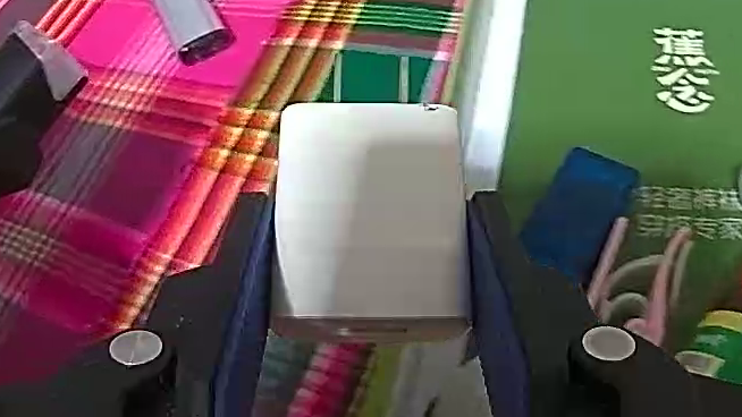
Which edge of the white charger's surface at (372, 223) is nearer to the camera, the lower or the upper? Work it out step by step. Normal (right, down, forward): [-0.02, -0.30, -0.95]
Result: Lower
